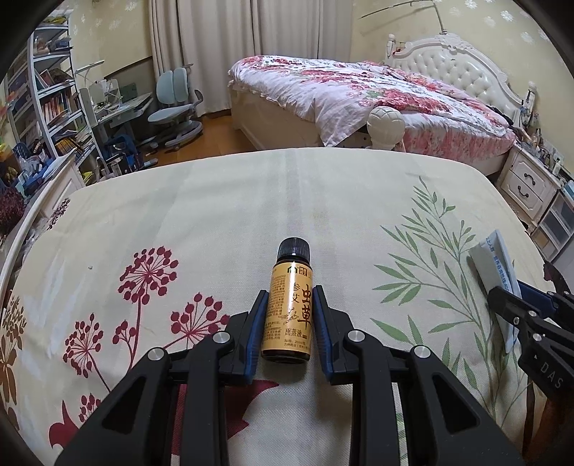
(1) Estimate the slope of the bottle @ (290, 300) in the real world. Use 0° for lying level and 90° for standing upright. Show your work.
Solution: Ends: upper (294, 237); lower (285, 362)
Axis, lower to upper (right, down, forward): (0.07, -0.73, 0.68)
Up: (-0.04, -0.67, -0.74)
Result: 1 degree.
